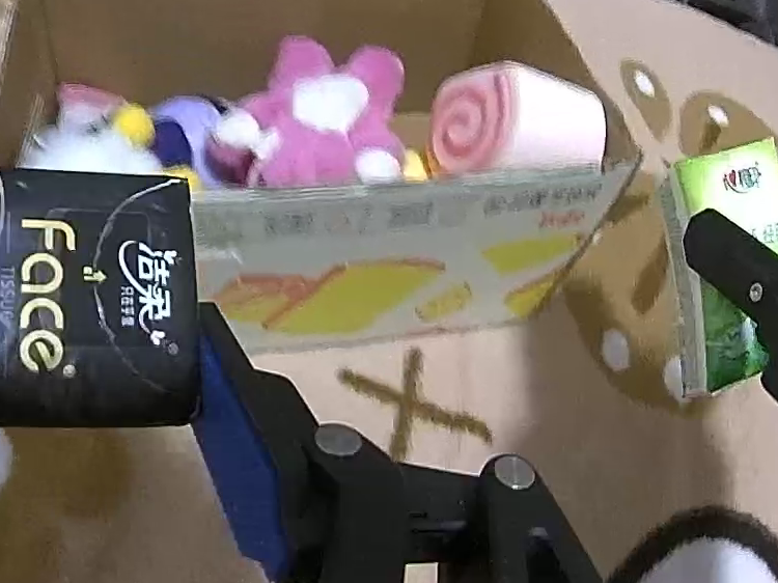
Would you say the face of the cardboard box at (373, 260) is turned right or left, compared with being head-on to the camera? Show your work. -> Normal (right, down, forward): [0.24, 0.86, -0.44]
Result: Right
